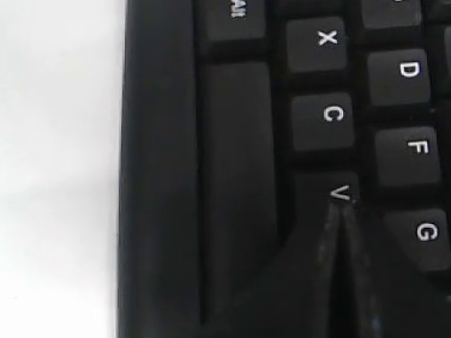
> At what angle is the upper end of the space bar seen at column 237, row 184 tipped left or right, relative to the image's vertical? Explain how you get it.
Ends: upper column 233, row 62; lower column 240, row 314
Result: Left by 2°
